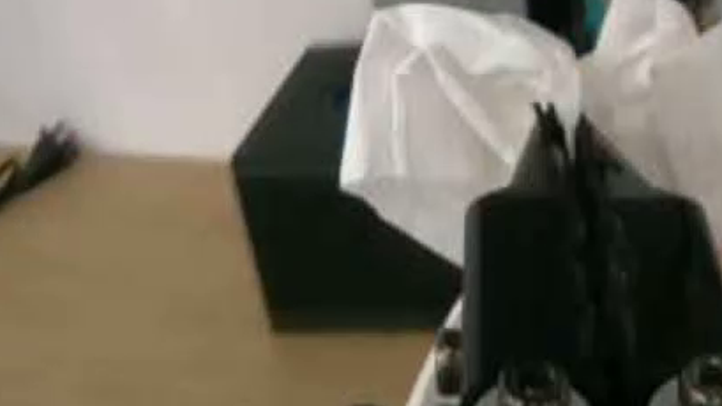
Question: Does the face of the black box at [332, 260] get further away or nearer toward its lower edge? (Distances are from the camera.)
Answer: Further away.

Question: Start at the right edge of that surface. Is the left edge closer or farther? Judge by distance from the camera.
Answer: Farther.

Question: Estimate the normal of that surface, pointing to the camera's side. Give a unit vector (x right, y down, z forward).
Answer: (-0.30, 0.56, -0.77)

